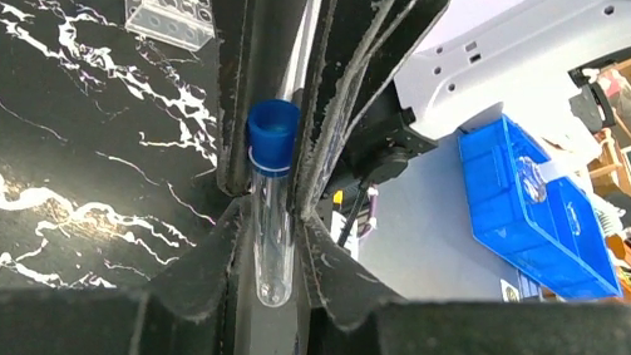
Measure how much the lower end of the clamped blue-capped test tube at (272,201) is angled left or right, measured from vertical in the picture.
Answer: right by 1 degree
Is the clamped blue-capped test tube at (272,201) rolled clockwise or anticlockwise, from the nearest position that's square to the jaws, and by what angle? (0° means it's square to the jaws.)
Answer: 0 degrees
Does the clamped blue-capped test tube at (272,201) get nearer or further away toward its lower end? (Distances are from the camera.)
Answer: further away
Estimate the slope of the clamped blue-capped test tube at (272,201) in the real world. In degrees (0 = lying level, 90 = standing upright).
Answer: 46 degrees
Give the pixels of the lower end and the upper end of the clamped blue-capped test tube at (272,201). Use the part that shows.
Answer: (273,306) and (271,99)
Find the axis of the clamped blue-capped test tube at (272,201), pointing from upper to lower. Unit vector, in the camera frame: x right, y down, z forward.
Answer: [-0.05, 0.72, 0.69]
